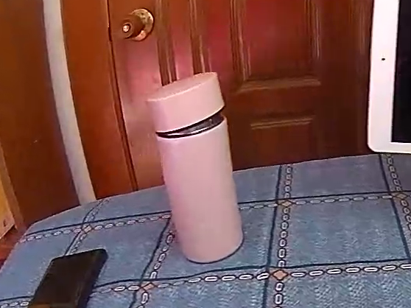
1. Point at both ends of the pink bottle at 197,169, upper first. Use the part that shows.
184,77 and 217,260
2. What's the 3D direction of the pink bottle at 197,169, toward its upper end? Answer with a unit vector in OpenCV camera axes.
[-0.18, -0.92, -0.36]
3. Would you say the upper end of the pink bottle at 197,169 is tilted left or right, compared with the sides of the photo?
left
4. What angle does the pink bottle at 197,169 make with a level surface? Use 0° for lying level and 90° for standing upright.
89°
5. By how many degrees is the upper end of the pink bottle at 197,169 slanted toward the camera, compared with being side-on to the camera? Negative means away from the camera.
24
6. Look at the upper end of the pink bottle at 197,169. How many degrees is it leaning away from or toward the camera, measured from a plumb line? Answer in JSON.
{"direction": "toward", "degrees": 1}
